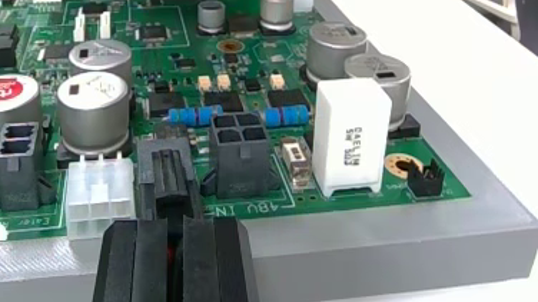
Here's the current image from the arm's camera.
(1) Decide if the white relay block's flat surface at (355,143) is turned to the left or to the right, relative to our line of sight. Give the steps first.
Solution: Normal (right, down, forward): (0.20, 0.54, -0.82)
Result: To the right
